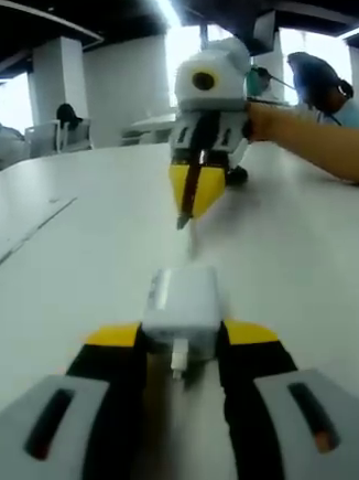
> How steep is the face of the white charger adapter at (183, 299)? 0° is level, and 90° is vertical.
2 deg.
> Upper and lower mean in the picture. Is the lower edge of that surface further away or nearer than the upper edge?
Nearer.
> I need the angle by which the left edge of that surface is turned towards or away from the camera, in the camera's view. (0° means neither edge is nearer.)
4 deg away from the camera.
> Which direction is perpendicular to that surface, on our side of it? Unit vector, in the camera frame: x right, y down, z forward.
x=-0.06, y=-0.85, z=-0.52
